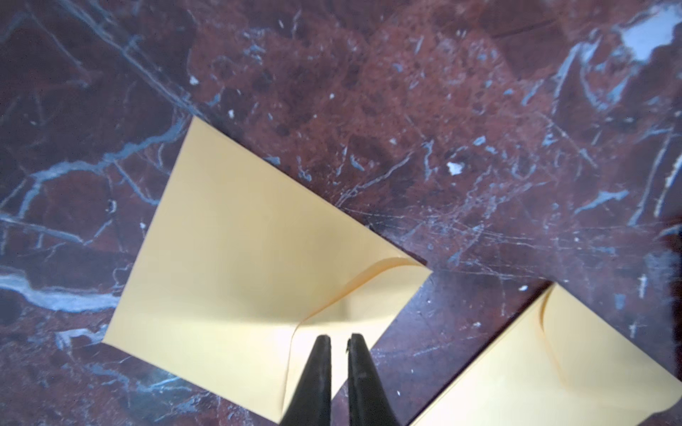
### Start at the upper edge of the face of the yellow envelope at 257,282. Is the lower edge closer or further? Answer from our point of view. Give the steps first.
Normal (right, down, forward): (0.03, 0.29, -0.96)
Result: further

